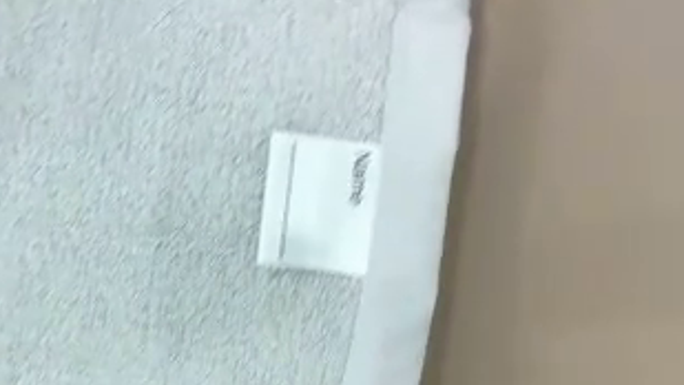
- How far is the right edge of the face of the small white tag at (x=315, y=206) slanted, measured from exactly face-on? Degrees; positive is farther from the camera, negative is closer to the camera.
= -12
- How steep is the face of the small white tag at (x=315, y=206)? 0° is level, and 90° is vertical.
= 2°
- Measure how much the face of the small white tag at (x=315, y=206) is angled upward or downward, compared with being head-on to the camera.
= down by 4°
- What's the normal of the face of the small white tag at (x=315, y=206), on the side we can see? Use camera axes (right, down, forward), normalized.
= [-0.17, 0.06, -0.98]
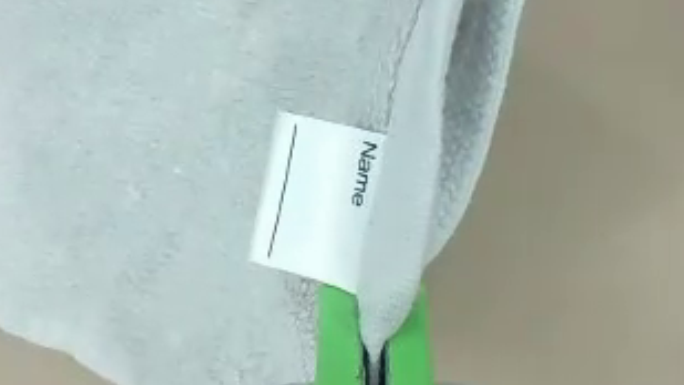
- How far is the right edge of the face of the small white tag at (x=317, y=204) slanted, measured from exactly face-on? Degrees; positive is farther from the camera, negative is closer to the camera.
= -27
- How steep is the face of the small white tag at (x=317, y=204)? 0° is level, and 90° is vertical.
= 35°
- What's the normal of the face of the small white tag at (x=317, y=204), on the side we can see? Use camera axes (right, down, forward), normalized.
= [-0.42, -0.01, -0.91]
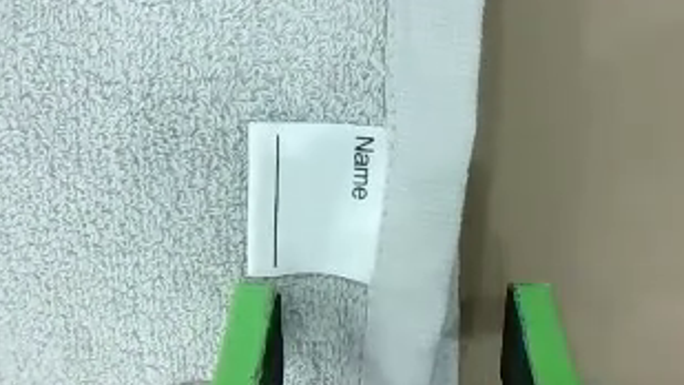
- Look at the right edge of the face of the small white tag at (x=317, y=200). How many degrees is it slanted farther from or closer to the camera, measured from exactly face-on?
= closer by 8°
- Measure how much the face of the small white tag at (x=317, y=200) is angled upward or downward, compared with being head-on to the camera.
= down by 17°
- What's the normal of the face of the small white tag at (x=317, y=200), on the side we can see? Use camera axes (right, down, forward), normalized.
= [-0.10, 0.29, -0.95]
